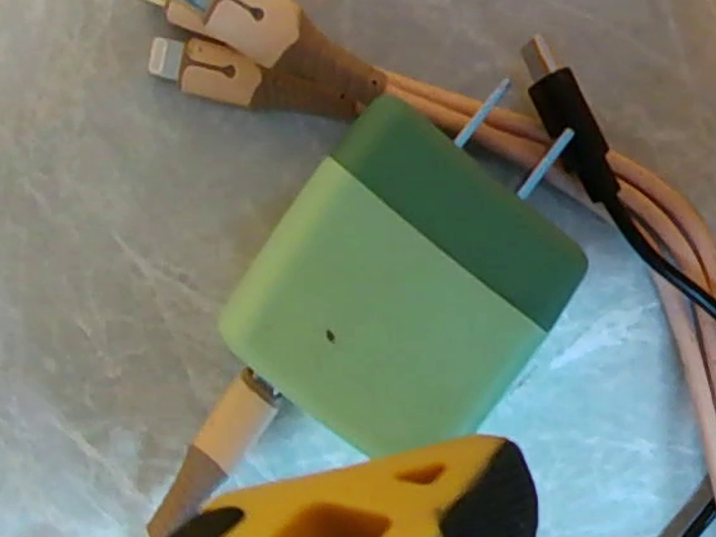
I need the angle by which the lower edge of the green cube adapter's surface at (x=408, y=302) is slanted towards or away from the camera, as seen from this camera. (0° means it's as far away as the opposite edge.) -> away by 4°
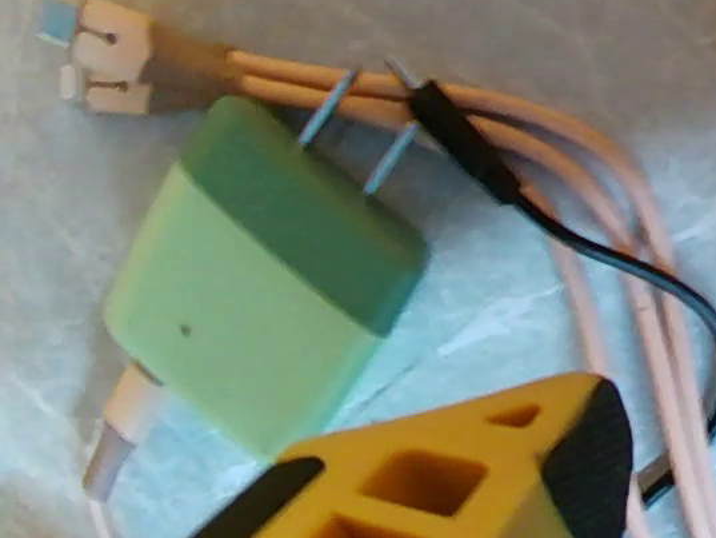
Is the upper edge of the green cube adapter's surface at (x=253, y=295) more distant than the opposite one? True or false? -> false
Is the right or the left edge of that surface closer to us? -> right
